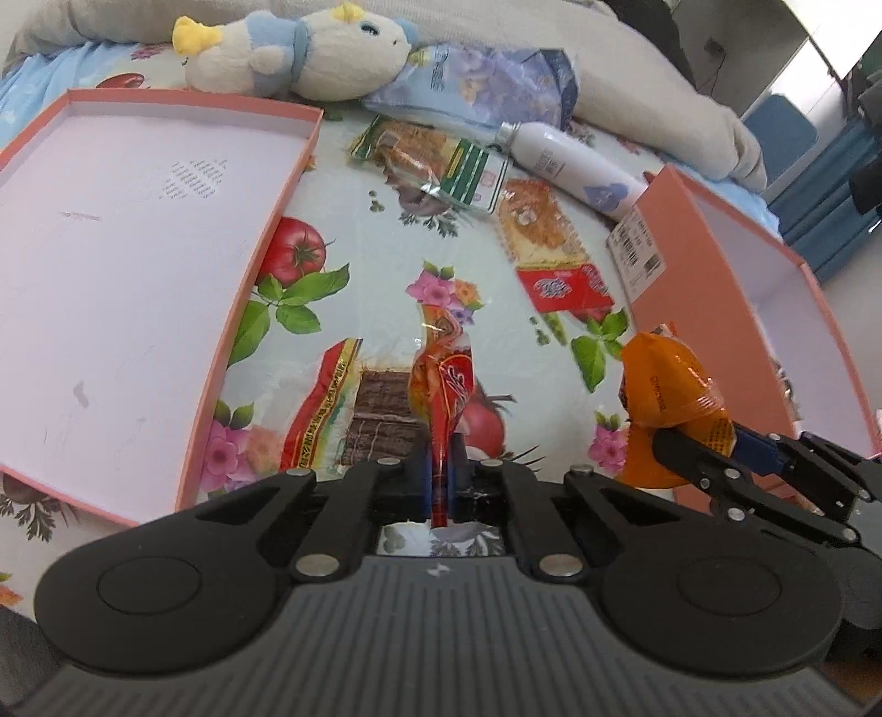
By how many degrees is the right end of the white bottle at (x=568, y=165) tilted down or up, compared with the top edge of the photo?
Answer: 31° down.
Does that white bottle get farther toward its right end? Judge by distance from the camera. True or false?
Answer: True.
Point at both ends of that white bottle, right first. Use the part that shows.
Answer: (x=634, y=207) and (x=500, y=127)
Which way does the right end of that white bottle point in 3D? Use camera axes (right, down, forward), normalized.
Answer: (0.89, 0.45, 0.09)
